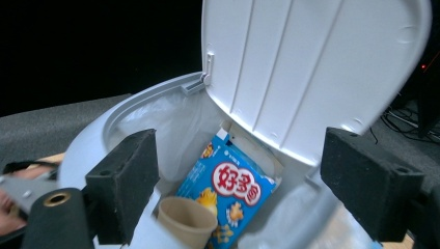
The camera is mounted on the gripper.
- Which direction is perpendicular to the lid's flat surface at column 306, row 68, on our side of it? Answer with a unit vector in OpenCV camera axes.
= (-0.74, 0.34, -0.58)
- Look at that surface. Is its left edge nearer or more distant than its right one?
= More distant
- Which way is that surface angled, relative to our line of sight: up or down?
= Down
